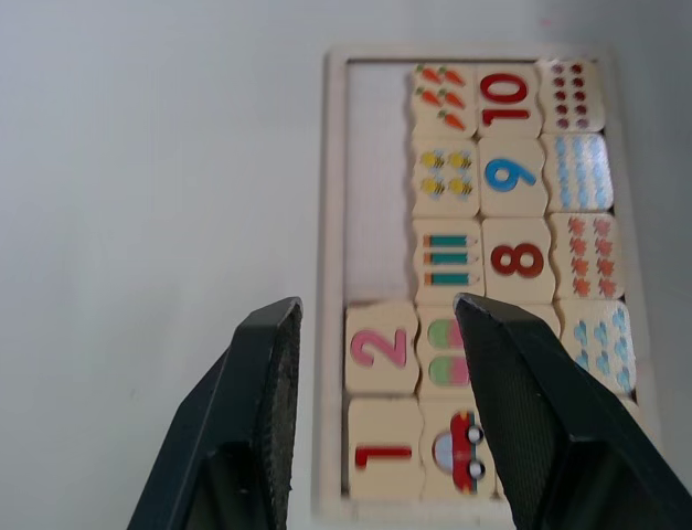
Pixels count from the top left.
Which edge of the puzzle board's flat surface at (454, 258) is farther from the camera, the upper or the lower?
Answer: the upper edge
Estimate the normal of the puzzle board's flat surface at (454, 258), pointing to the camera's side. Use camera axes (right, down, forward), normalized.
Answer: [0.00, -0.22, -0.98]
